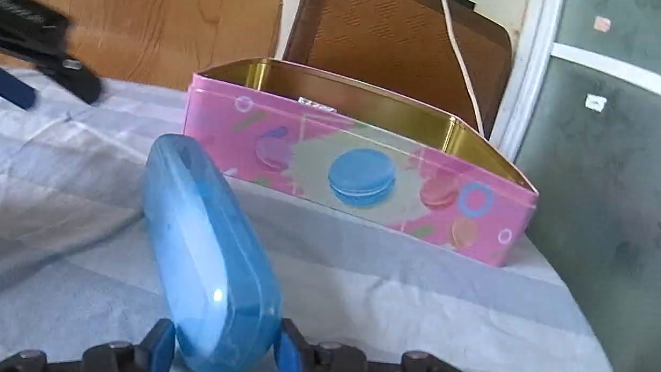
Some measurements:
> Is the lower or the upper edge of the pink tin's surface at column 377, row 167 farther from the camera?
Lower
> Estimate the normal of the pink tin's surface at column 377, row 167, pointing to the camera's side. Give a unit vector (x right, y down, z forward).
[-0.05, 0.36, -0.93]
